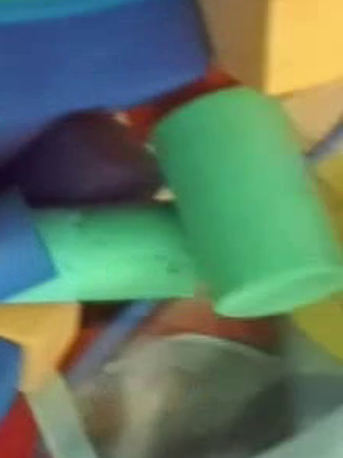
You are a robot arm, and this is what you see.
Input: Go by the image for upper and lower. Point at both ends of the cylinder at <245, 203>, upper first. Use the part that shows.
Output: <213, 92> and <277, 314>
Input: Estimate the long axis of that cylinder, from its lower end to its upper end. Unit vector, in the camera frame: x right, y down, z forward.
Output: [-0.24, -0.90, 0.35]
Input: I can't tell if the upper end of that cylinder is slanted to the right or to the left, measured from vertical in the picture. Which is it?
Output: to the left
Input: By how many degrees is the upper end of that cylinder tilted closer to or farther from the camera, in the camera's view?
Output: 21 degrees farther from the camera
